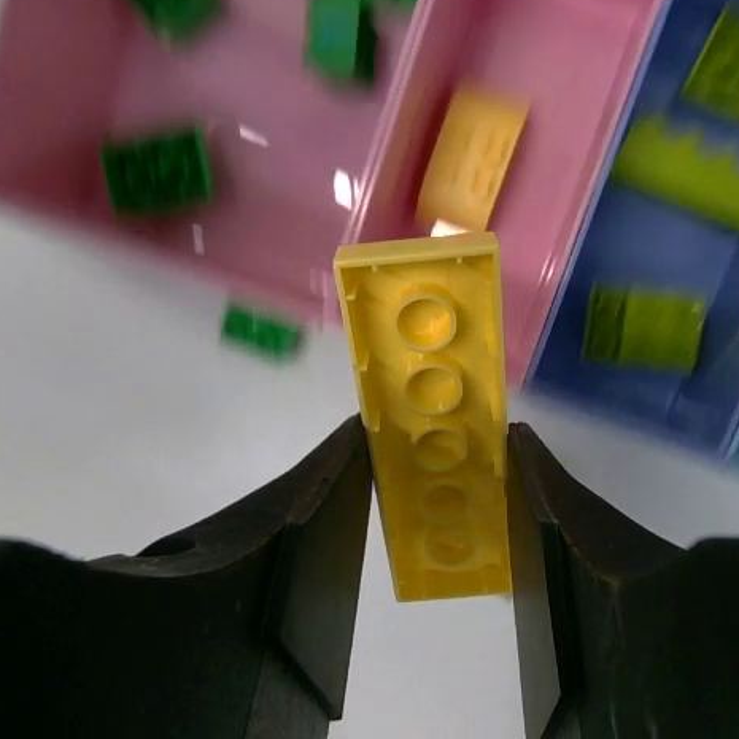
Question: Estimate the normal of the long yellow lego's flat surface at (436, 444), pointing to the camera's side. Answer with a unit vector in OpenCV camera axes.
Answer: [-0.10, 0.42, -0.90]

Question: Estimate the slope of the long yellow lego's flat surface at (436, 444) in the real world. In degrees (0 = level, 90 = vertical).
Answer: 18 degrees

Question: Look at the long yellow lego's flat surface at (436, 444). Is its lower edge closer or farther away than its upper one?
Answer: Farther away

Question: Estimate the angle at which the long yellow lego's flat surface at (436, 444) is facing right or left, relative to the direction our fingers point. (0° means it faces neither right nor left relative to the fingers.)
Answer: Right by 3 degrees

